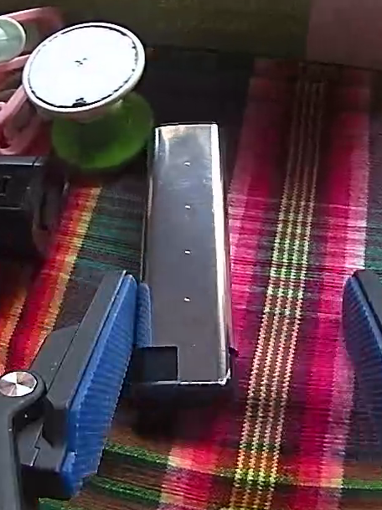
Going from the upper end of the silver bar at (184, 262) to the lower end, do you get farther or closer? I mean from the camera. Closer
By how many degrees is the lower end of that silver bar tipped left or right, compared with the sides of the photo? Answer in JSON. {"direction": "right", "degrees": 2}
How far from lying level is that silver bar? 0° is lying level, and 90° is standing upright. 1 degree
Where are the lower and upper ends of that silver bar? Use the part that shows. (189, 400) and (182, 124)
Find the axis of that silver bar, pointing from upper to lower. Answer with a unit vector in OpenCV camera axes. (0.03, 0.90, -0.43)
